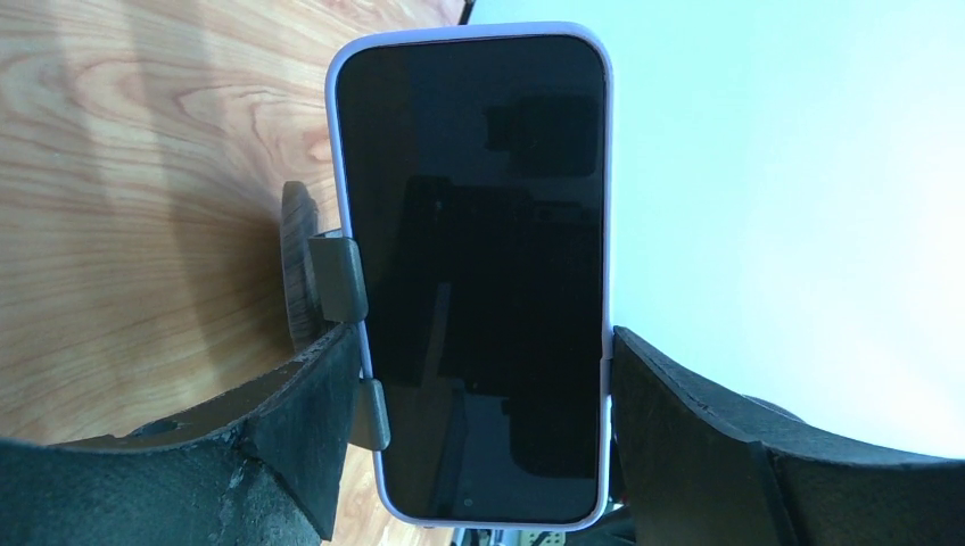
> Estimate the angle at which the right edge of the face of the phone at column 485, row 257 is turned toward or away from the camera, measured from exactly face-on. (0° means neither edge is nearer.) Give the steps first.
Normal (right, down, forward): (-0.09, 0.25, -0.96)
Result: 5 degrees toward
